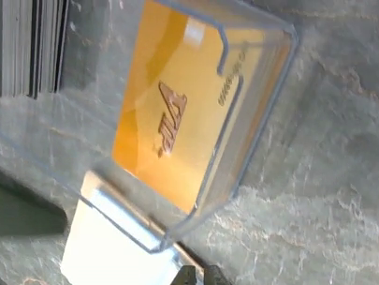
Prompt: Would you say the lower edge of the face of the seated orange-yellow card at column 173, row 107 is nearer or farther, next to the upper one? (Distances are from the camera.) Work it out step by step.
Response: Normal (right, down, forward): x=-0.56, y=0.22, z=-0.80
Result: Farther.

